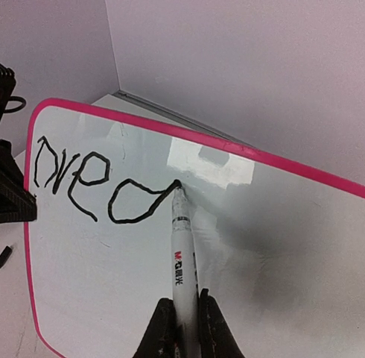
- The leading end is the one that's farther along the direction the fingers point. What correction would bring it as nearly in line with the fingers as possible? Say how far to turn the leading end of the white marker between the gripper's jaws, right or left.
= turn it right by 4 degrees
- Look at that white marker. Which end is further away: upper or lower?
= upper
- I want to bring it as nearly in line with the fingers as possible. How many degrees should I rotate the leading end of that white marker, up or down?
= turn it down by 12 degrees
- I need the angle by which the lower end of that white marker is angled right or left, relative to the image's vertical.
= right by 4 degrees
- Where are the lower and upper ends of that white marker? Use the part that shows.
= x=191, y=357 and x=178, y=187
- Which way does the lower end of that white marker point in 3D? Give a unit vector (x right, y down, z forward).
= [0.06, 0.62, -0.78]
